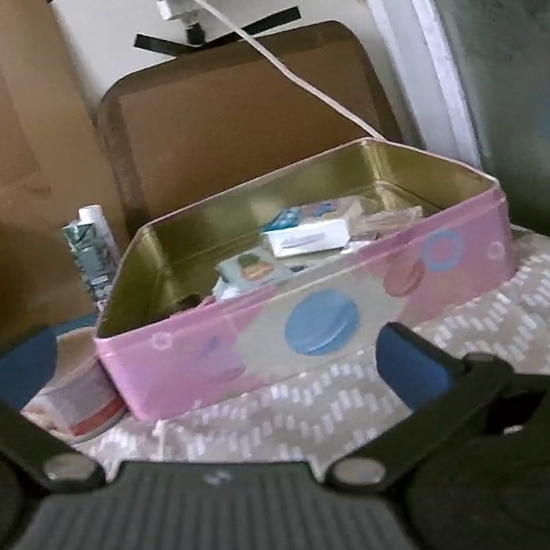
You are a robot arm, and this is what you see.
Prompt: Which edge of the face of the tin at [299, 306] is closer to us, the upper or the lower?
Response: Upper

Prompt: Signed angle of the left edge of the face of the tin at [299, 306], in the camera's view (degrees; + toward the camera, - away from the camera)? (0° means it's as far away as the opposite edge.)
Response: 11

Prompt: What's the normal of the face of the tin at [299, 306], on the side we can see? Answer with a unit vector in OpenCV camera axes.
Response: [0.13, 0.32, -0.94]

